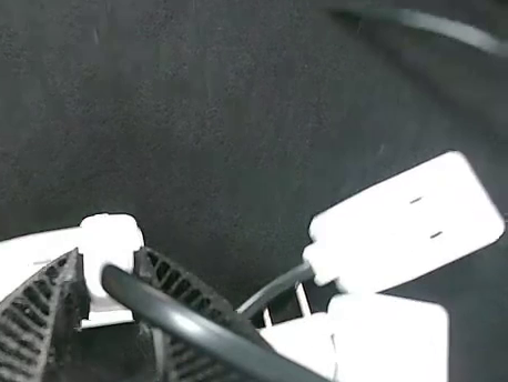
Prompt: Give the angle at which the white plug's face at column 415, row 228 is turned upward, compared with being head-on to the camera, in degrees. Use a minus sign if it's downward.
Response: 9

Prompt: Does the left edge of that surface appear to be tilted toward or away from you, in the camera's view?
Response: Toward

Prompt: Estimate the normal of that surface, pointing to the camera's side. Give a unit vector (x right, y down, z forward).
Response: x=0.10, y=-0.20, z=-0.97

